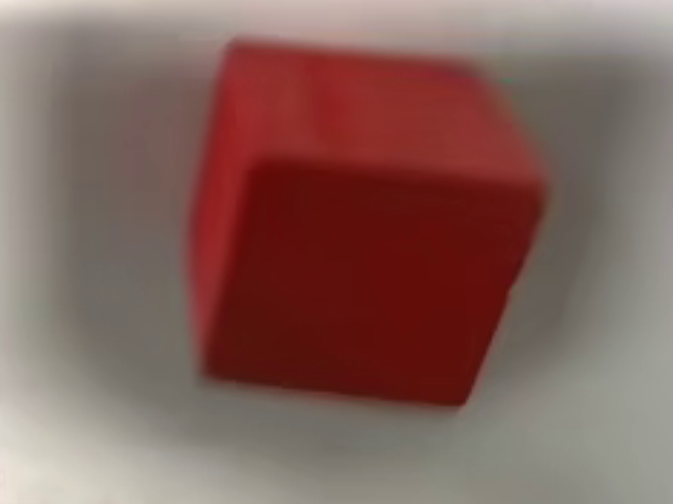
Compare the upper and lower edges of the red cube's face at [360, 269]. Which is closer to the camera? upper
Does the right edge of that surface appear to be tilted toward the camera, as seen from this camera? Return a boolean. false
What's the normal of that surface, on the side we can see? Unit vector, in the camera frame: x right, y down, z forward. x=0.16, y=0.55, z=-0.82
